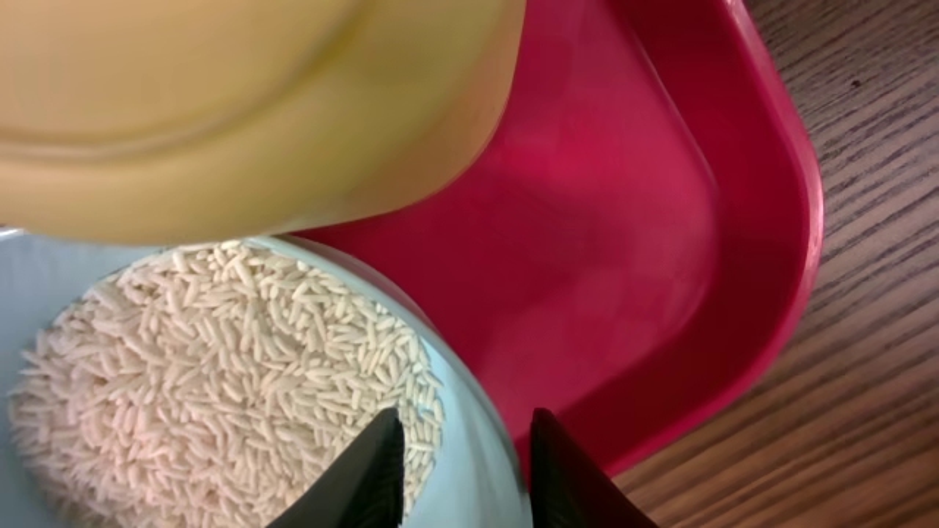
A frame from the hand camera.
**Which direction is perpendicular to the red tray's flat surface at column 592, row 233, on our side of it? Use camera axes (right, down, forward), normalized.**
x=0.04, y=0.25, z=-0.97

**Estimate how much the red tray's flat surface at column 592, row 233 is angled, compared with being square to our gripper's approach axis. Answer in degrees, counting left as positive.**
-3

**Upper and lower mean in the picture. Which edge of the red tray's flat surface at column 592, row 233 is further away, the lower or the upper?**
lower

